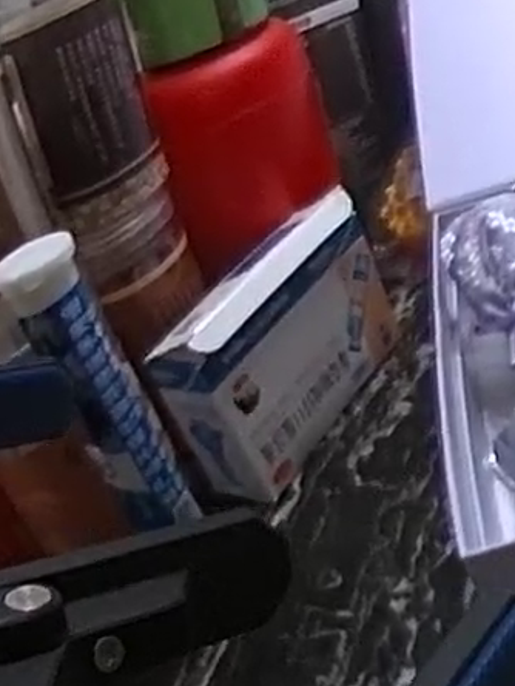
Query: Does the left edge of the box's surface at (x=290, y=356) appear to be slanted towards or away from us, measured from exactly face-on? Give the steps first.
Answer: Normal (right, down, forward): (0.68, 0.04, -0.74)
Result: Towards us
